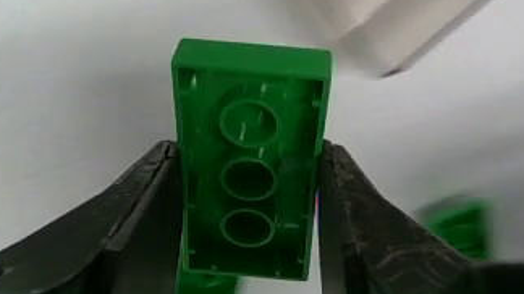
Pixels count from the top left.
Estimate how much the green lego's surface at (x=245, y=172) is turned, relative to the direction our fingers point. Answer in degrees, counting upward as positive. 19
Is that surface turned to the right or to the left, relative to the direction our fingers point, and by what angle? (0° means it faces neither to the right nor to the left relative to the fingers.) 0°.
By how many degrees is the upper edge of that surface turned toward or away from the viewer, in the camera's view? Toward by 39°.
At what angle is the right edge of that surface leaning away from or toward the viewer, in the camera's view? Toward by 3°.
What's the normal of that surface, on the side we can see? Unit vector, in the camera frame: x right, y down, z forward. [-0.02, 0.60, -0.80]
